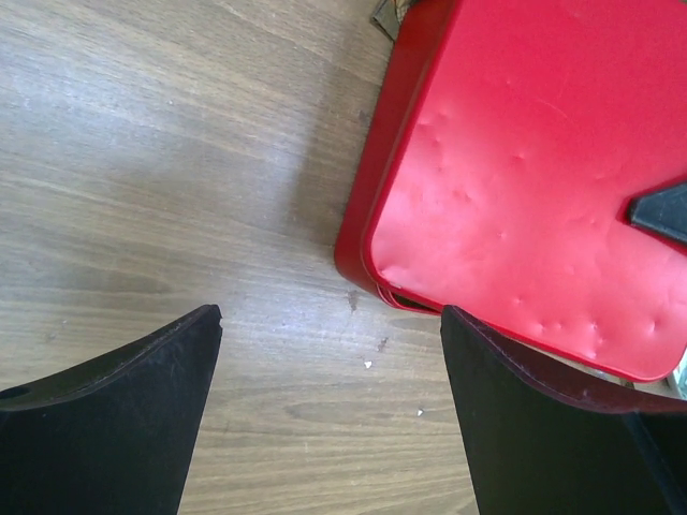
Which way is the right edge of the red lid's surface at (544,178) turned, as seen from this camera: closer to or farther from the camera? farther
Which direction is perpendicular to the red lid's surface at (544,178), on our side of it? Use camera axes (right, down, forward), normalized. [0.10, 0.08, -0.99]
